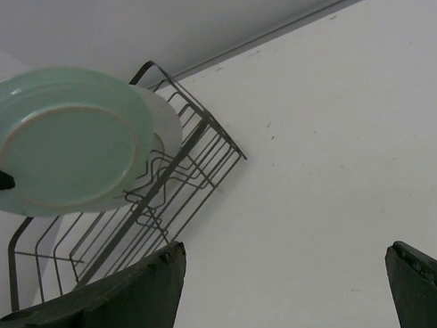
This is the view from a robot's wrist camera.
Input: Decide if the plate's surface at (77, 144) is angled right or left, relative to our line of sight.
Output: right
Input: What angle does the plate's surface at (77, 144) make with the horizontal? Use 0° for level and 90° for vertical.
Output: 77°
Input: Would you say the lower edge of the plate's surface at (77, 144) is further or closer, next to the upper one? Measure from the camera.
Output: further
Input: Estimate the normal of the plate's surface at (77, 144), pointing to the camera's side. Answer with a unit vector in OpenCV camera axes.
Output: [0.57, 0.53, -0.63]
